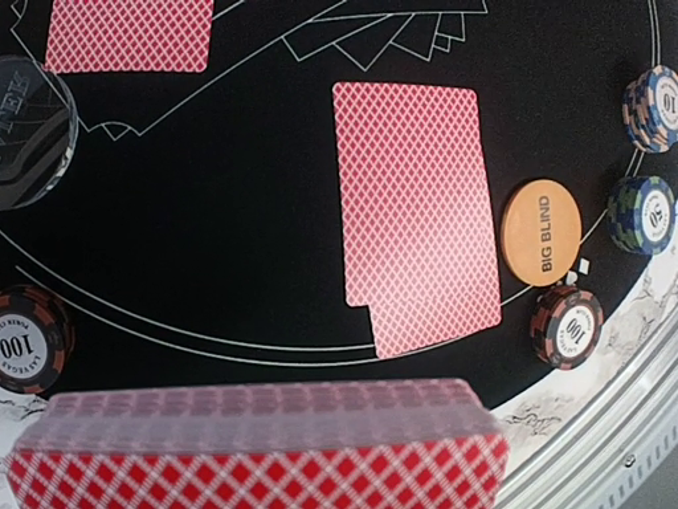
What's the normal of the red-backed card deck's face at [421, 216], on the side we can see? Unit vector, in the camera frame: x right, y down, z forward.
(0.26, 0.14, -0.96)
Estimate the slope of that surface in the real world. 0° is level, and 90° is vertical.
1 degree
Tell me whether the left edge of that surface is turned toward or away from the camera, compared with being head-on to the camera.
toward the camera
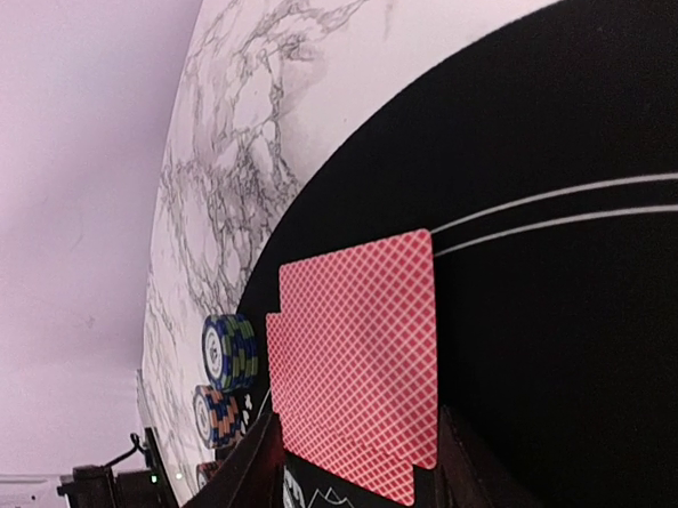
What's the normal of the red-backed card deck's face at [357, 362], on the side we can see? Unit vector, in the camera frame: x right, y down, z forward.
(-0.82, -0.01, -0.58)
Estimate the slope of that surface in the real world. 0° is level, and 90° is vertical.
2 degrees
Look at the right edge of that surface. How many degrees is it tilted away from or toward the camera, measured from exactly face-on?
53 degrees toward the camera
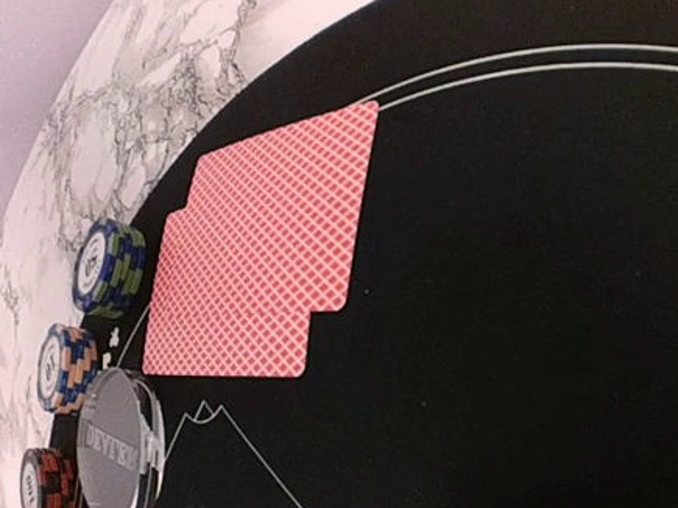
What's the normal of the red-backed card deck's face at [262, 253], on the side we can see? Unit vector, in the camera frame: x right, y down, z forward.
(-0.63, -0.30, -0.71)
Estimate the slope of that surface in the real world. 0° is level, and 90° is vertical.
1 degree
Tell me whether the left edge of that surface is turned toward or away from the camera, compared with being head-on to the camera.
away from the camera
